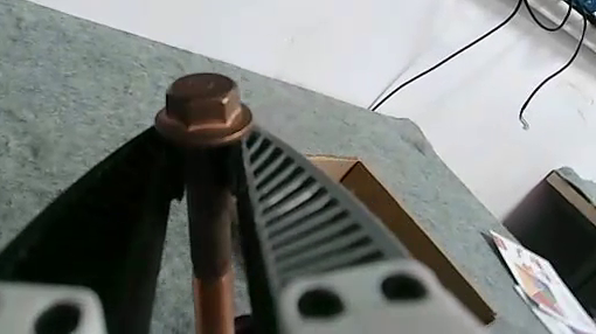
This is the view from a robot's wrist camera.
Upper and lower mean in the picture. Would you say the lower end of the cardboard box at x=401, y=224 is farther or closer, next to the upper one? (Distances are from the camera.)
Closer.
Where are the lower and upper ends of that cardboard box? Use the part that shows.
x=492, y=321 and x=324, y=142
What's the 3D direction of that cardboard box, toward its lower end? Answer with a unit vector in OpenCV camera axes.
[0.59, 0.68, -0.43]
